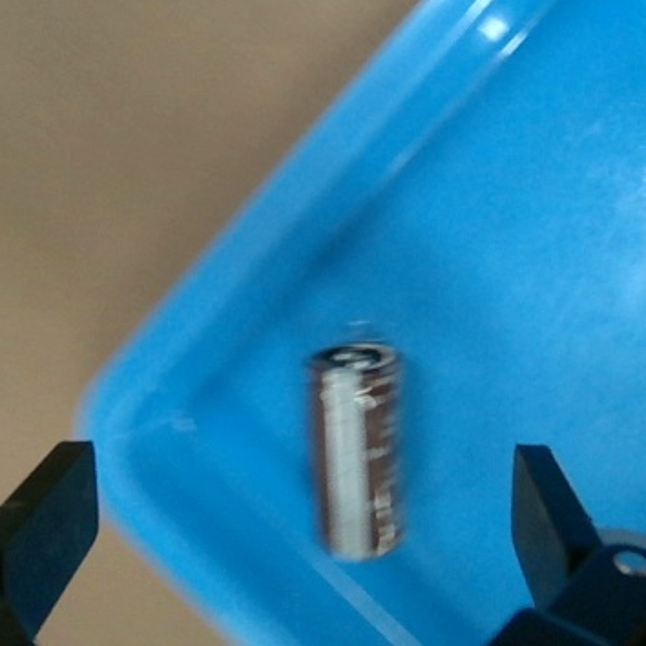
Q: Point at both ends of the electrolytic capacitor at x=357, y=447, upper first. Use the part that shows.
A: x=354, y=342 and x=360, y=561
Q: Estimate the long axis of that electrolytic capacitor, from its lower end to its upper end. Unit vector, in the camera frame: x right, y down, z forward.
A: x=-0.04, y=-0.97, z=-0.24
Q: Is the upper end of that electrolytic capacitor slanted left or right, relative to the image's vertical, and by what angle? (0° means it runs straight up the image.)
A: 2 degrees left
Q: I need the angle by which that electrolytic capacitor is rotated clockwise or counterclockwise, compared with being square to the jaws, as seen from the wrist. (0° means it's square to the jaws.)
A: 1 degree counterclockwise
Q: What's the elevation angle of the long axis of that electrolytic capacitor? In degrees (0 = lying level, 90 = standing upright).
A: 1 degree
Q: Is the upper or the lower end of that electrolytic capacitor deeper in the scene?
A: the lower end
